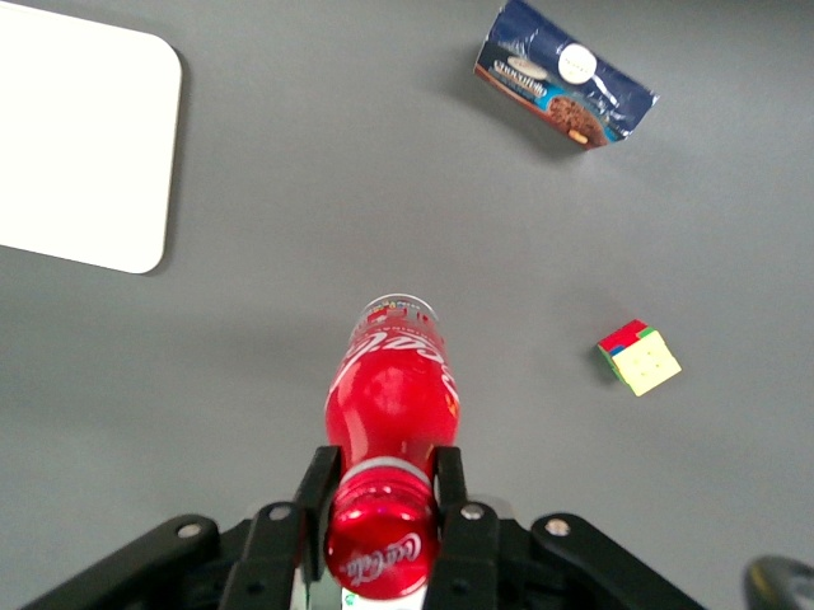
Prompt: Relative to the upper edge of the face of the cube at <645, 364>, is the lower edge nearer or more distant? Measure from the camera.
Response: More distant.

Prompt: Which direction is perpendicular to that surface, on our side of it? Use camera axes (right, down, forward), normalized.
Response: x=-0.05, y=0.19, z=-0.98

